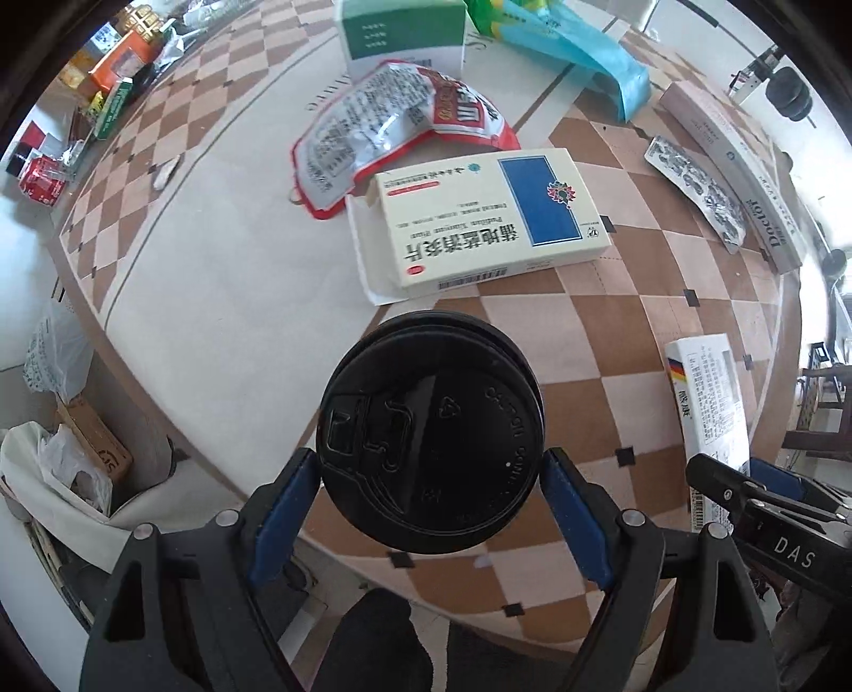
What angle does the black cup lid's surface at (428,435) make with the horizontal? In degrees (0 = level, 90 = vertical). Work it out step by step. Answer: Normal (right, down, forward): [0.00, 0.00, -1.00]
Up: [-0.05, -0.09, -0.99]
Result: 6°
